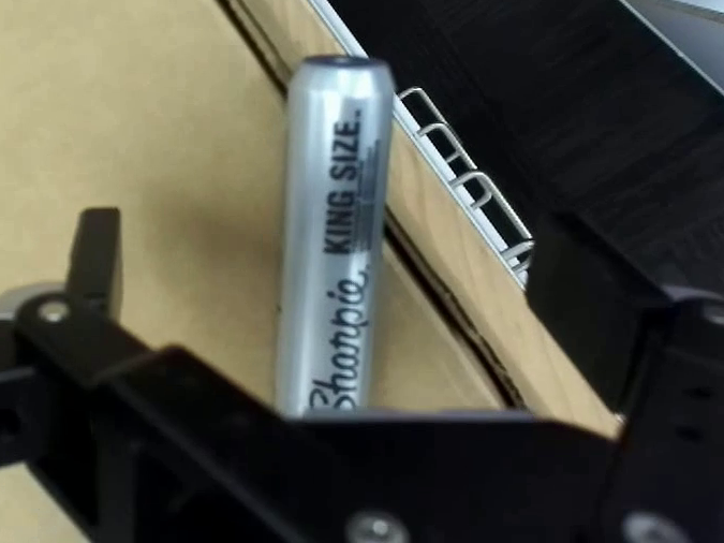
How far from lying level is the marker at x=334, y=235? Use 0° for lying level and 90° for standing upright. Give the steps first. Ends: lower x=321, y=420; upper x=347, y=56
Axis, upper to lower (right, down, forward): x=-0.09, y=0.91, z=0.41
Up: x=0.15, y=0.43, z=-0.89
Result: 0 degrees
